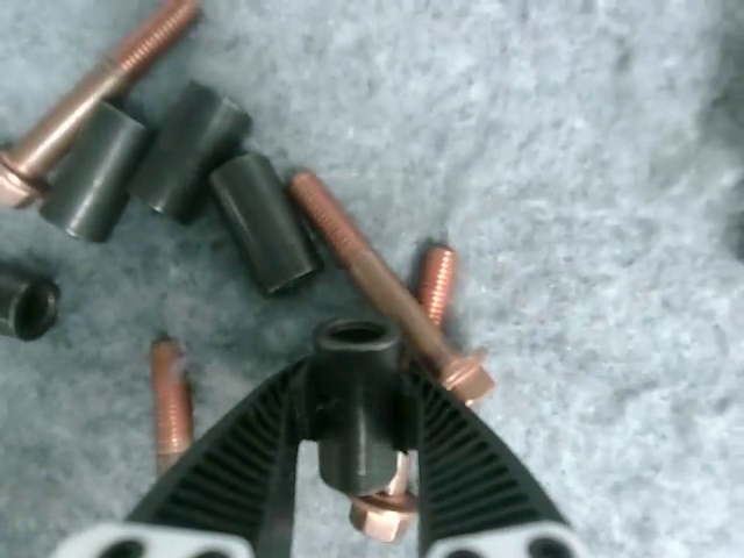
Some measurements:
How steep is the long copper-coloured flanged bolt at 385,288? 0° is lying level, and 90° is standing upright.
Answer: 8°
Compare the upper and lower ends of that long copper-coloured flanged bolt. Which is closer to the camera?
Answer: lower
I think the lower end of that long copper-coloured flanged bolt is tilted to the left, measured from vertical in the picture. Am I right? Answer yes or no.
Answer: no
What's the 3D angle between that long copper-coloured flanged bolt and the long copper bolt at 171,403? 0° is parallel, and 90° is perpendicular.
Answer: 34°
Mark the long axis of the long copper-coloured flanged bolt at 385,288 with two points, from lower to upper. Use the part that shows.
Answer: 477,401 and 294,176
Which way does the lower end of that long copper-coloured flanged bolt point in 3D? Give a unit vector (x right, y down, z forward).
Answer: (0.62, 0.76, -0.21)
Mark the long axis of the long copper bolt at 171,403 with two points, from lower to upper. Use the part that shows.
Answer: 175,472 and 168,337
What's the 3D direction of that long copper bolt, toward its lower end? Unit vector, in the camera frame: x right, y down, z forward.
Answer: (0.09, 0.99, -0.11)
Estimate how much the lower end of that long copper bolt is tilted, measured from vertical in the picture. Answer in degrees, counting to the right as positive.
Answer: 3
